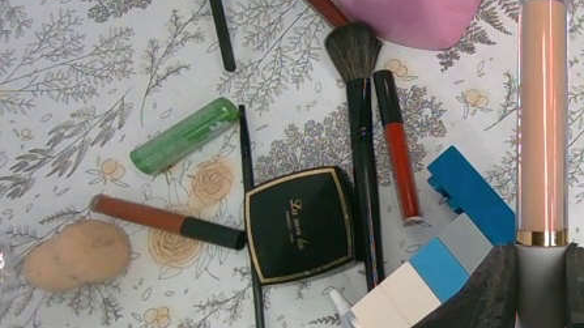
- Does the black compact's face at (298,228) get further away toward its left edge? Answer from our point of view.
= Yes.
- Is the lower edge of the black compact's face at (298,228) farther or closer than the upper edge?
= Closer.
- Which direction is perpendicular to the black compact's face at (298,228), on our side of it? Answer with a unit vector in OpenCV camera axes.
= (-0.46, -0.23, -0.86)
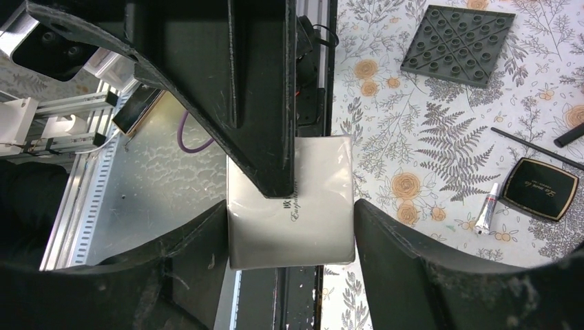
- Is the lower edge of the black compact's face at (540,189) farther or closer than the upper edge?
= Closer.
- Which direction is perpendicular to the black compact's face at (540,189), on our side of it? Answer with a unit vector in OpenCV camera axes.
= (-0.34, -0.33, -0.88)
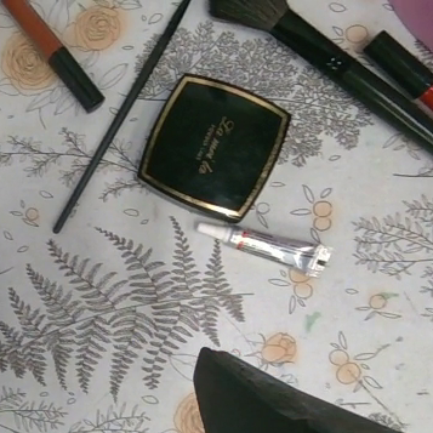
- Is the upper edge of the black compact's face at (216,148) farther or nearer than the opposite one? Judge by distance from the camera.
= Farther.
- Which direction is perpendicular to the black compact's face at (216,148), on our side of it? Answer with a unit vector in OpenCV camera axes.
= (0.12, -0.12, -0.99)
